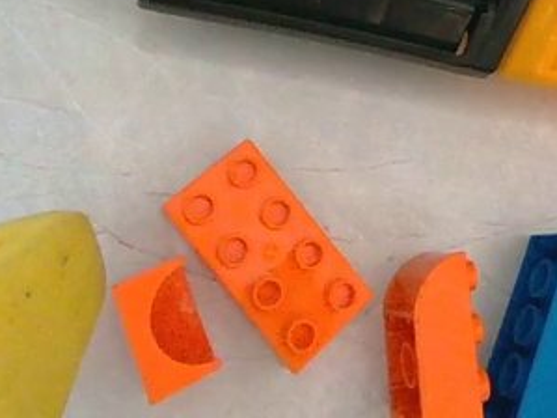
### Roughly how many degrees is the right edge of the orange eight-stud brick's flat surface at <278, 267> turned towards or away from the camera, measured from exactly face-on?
9 deg away

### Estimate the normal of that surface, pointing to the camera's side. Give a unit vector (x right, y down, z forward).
(0.16, -0.05, -0.99)

